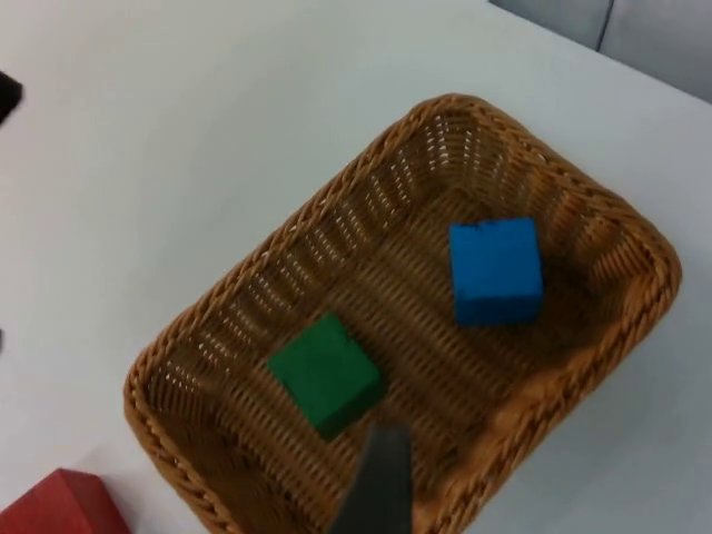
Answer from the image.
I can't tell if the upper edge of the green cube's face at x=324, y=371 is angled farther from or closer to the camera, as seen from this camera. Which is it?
farther
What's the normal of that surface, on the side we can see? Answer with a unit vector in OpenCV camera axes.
x=-0.11, y=-0.41, z=-0.91
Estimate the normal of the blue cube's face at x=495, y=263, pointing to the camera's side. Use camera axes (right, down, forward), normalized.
x=-0.14, y=-0.38, z=-0.91
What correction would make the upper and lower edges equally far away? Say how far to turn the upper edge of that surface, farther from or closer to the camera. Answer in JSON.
{"turn": "closer", "degrees": 23}
